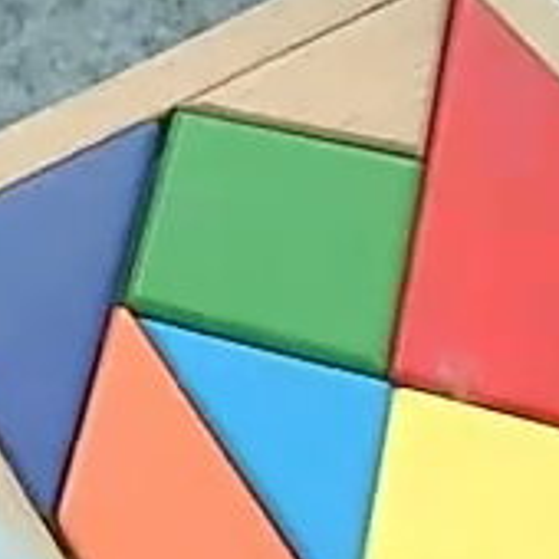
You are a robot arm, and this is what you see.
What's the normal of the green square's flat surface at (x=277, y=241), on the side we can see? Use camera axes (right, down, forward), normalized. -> (0.14, -0.38, -0.91)
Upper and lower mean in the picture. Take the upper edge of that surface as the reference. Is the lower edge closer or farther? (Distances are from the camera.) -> Closer
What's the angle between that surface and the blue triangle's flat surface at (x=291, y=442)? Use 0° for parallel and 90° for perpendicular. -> 1°
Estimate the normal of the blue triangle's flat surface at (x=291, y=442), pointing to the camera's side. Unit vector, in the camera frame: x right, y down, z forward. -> (0.13, -0.37, -0.92)
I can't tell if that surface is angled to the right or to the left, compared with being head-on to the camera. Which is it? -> Right
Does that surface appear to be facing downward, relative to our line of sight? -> No
